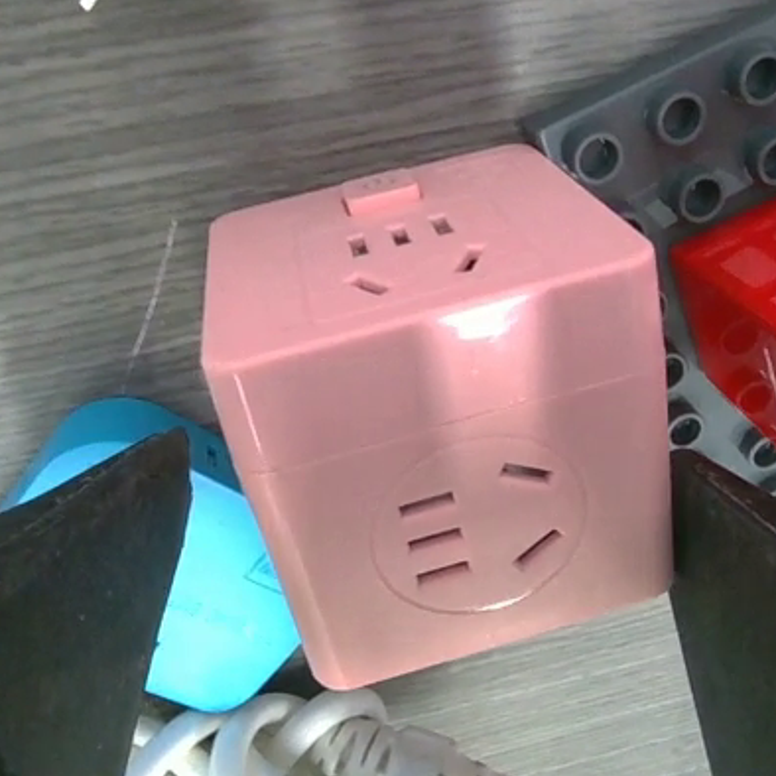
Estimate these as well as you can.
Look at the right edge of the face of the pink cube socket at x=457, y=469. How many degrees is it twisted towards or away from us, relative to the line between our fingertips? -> 13° away from us
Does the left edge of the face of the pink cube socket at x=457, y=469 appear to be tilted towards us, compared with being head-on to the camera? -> yes
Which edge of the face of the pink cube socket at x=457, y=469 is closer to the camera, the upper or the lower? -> the upper edge
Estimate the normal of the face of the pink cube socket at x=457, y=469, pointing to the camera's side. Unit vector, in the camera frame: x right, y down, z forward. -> [0.17, 0.46, -0.87]
